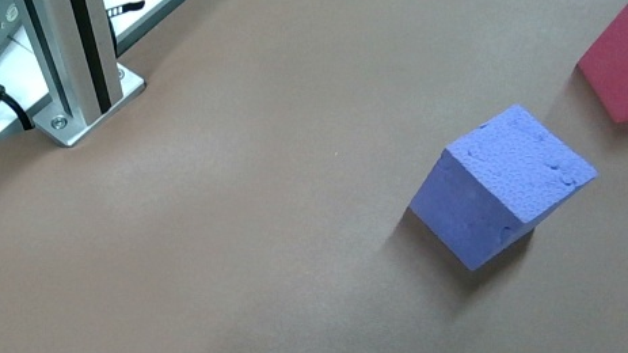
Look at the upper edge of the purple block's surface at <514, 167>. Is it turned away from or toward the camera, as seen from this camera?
Away.

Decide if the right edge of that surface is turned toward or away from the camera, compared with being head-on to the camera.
Away.

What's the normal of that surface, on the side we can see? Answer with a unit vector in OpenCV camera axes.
x=0.17, y=-0.56, z=-0.81

